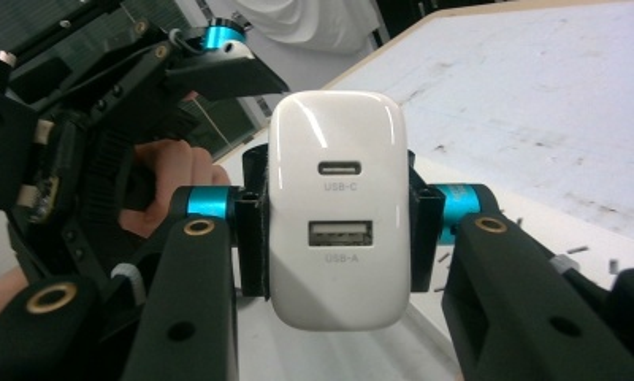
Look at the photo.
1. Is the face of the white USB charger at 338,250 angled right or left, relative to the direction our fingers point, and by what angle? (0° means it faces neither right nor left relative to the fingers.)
left by 4 degrees
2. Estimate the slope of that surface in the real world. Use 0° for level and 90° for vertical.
57 degrees
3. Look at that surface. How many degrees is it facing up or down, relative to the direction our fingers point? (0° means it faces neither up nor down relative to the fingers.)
up by 20 degrees
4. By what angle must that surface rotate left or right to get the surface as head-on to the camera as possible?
turn it left by 3 degrees
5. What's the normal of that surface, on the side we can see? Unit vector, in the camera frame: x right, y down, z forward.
x=0.00, y=-0.04, z=-1.00
